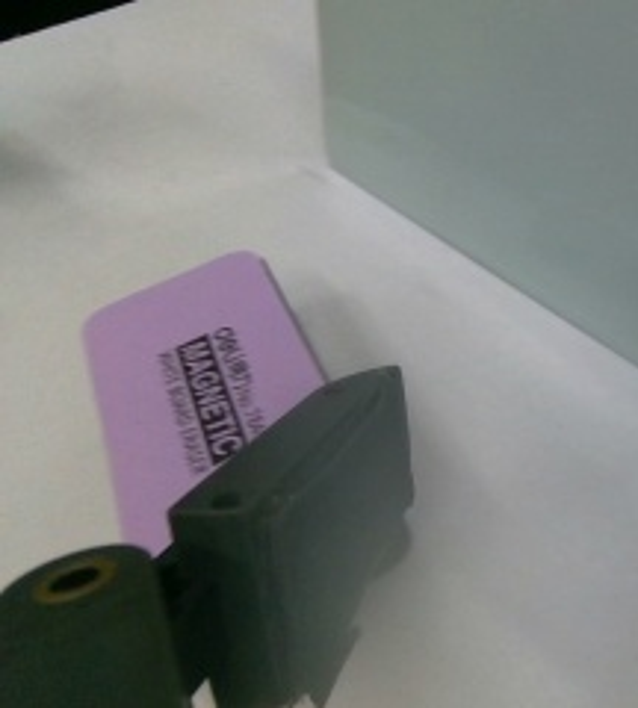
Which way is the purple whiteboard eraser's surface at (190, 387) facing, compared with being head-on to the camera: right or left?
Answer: Left
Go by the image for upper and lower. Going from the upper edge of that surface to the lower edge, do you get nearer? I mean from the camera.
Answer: Yes
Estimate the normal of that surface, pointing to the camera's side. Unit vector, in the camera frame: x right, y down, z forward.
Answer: [-0.39, -0.64, -0.66]
